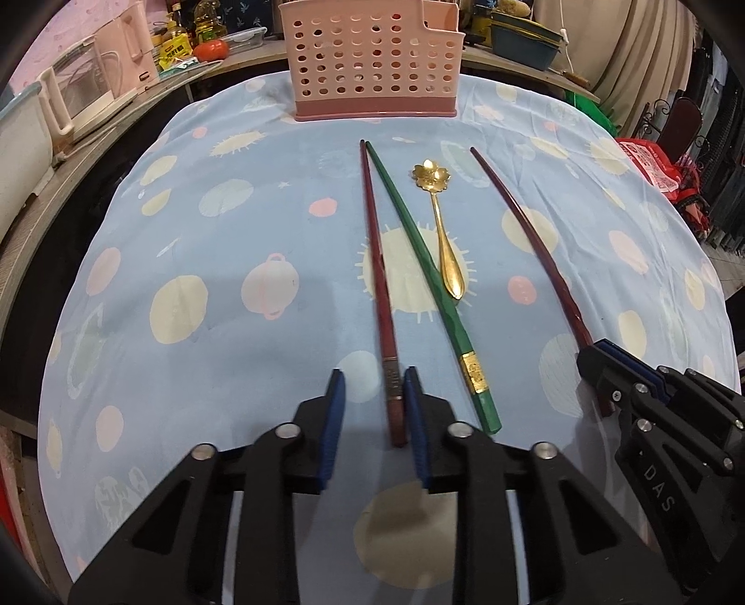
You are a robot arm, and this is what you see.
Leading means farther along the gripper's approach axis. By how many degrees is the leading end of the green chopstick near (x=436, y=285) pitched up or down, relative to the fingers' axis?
43 degrees up
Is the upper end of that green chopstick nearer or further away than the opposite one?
further away
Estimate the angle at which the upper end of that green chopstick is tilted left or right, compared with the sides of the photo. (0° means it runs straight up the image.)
24 degrees left
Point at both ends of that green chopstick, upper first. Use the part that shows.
(x=365, y=141) and (x=494, y=433)
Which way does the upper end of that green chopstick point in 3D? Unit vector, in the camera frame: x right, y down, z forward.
x=-0.24, y=-0.83, z=0.50
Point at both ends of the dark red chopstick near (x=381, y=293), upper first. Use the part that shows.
(x=361, y=140) and (x=399, y=447)
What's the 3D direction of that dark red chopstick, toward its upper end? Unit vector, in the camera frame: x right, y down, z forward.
x=-0.09, y=-0.86, z=0.51
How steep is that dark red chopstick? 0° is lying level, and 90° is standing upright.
1 degree
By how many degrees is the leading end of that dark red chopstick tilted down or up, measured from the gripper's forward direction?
44 degrees up
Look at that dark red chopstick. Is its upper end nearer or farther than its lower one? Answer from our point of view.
farther
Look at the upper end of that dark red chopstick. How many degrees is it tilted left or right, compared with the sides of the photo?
7 degrees left
